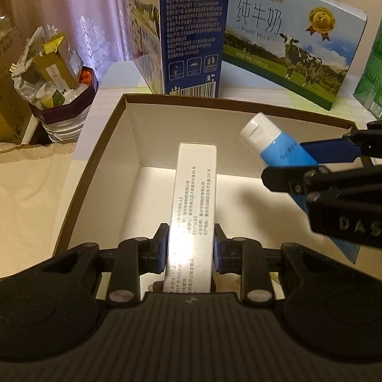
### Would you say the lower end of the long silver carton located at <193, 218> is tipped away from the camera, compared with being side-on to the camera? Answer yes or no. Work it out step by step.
Ends: lower <189, 294>; upper <196, 142>
Axis, upper to lower (right, down, forward): [-0.05, 0.93, -0.35]
Result: no

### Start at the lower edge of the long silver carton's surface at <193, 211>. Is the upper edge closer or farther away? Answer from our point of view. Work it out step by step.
Normal (right, down, forward): [0.03, -0.35, -0.93]
Result: farther away

